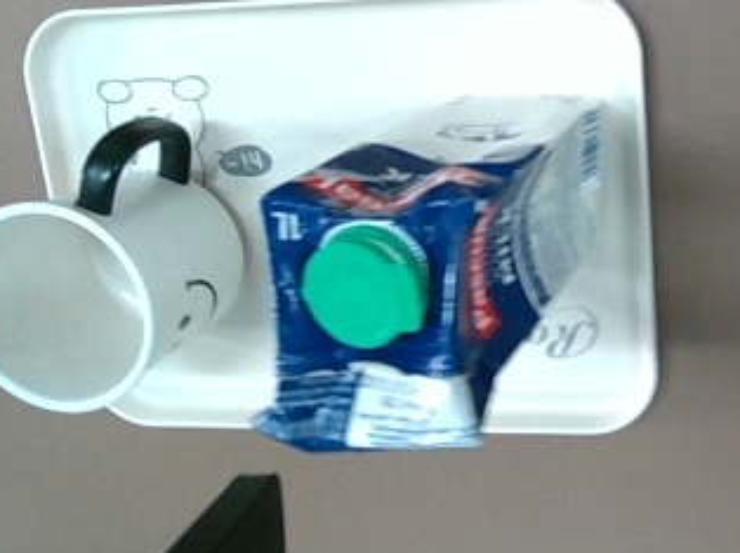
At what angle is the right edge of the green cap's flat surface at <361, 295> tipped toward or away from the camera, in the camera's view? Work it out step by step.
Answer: Normal (right, down, forward): [-0.51, 0.31, -0.80]
Result: 33 degrees toward the camera
